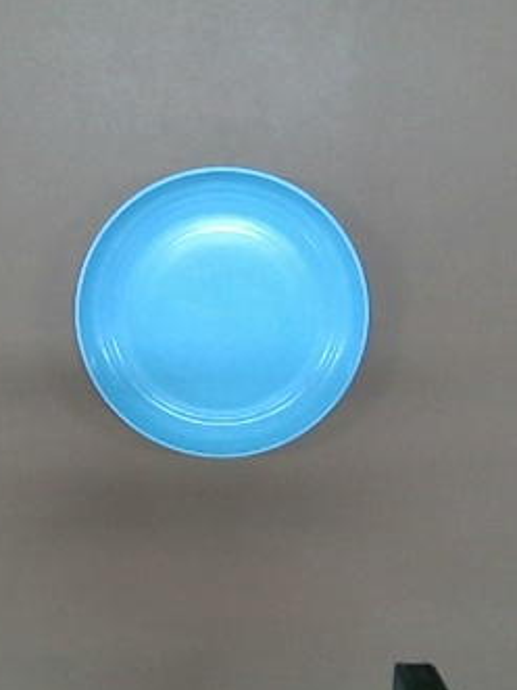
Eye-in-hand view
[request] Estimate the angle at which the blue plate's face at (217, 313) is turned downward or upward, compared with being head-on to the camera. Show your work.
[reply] Normal (right, down, forward): (0.08, 0.17, -0.98)
Result: 8° downward.
